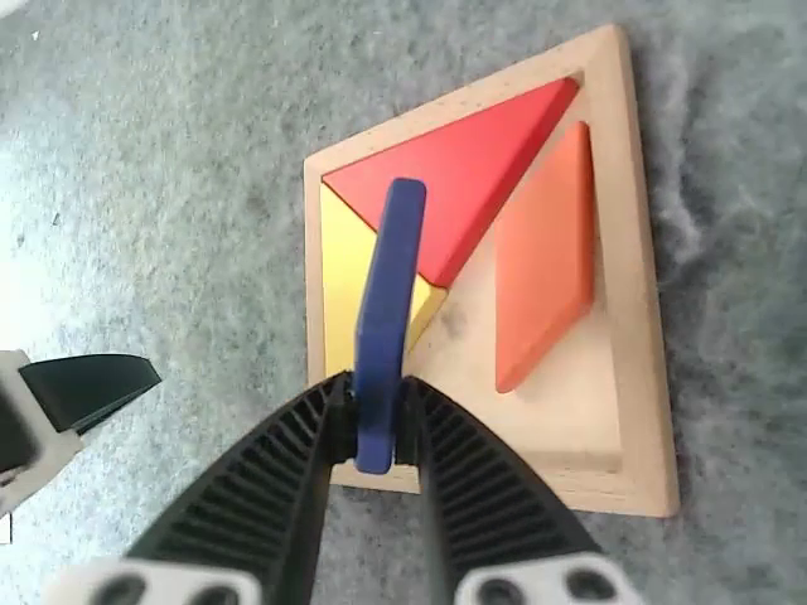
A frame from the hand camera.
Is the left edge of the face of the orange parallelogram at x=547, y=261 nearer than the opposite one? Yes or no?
No.
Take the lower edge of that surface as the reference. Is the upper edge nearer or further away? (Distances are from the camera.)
Further away.
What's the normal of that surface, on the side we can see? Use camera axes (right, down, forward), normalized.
(-0.66, -0.07, -0.75)
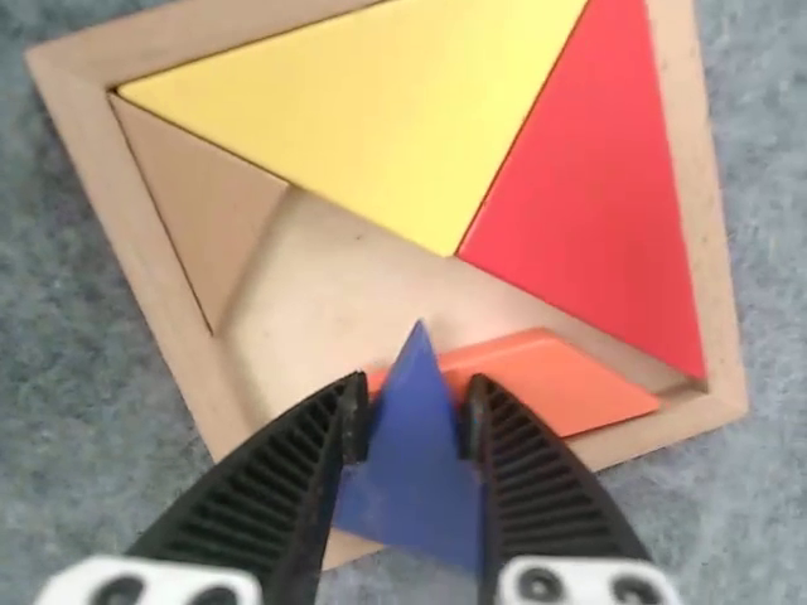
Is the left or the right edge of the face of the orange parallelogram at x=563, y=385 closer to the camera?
The left edge.
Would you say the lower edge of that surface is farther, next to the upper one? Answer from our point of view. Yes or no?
Yes.
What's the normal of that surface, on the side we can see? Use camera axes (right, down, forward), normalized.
(0.13, 0.23, -0.96)
